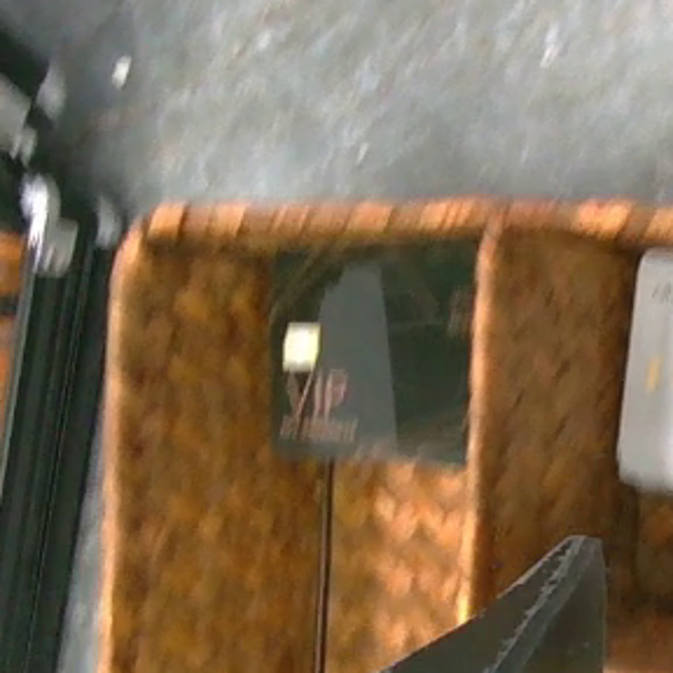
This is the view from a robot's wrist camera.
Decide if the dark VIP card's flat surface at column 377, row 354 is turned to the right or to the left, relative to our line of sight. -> left
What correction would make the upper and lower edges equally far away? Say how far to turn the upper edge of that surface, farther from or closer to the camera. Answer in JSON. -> {"turn": "closer", "degrees": 3}
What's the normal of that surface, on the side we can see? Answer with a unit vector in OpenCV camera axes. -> (-0.68, -0.05, -0.73)
